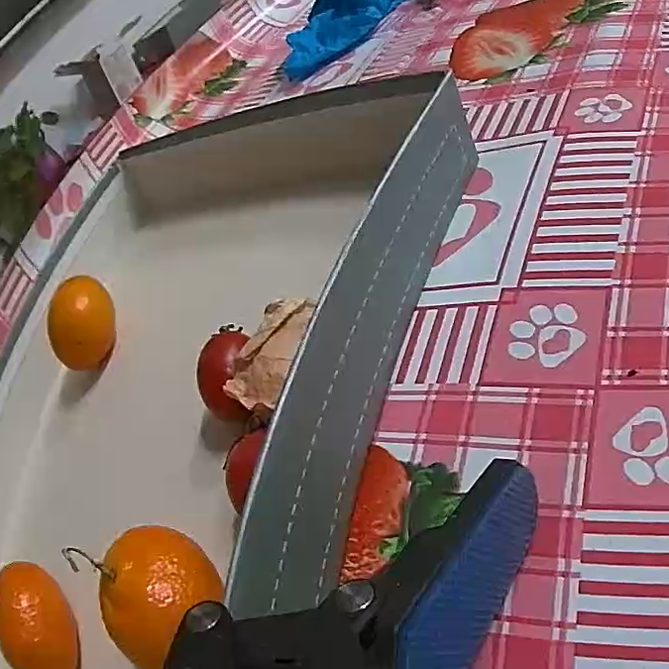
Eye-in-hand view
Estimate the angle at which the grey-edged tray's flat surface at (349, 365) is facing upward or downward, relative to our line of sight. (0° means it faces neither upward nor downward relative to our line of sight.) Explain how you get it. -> Normal (right, down, forward): [0.80, 0.03, -0.59]
Result: 5° downward.
